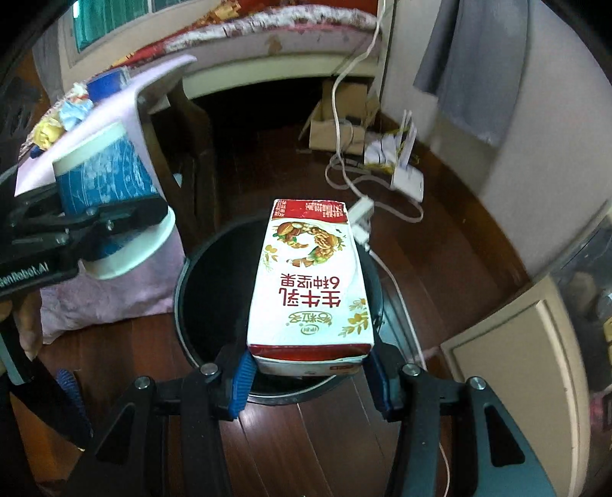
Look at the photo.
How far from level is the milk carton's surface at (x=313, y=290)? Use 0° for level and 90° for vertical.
16°.
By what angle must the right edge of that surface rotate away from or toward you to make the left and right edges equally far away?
Turn it 3° toward me.
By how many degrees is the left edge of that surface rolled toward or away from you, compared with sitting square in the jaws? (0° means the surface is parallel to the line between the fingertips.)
1° toward me.
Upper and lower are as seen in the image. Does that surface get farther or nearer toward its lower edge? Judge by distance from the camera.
Nearer.
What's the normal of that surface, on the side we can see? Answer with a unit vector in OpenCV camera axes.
x=0.01, y=-0.77, z=-0.64
